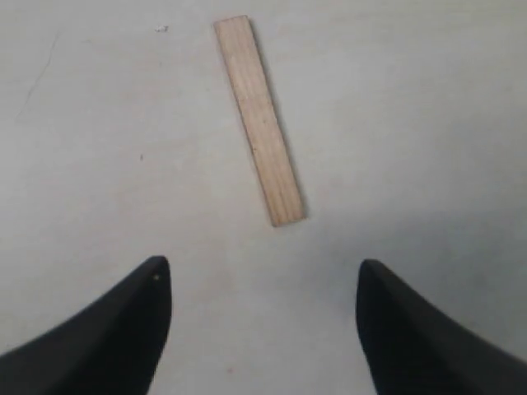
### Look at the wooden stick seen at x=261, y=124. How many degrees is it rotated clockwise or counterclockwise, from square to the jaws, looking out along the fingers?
CCW by 17°

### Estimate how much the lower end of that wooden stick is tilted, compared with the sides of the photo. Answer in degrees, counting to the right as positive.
16

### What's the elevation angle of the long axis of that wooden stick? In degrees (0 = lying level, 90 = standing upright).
0°

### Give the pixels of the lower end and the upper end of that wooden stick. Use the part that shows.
x=288, y=222 and x=231, y=17

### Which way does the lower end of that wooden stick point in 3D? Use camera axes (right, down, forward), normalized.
[0.27, 0.96, 0.07]

